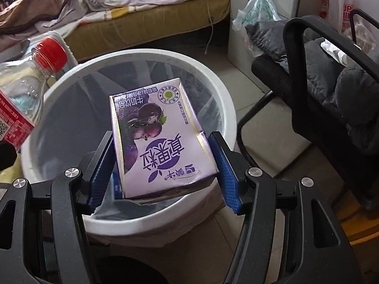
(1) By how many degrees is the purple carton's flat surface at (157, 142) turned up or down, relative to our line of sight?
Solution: up by 24°
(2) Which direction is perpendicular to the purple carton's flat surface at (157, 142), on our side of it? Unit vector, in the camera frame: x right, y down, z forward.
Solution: [0.05, -0.40, -0.91]
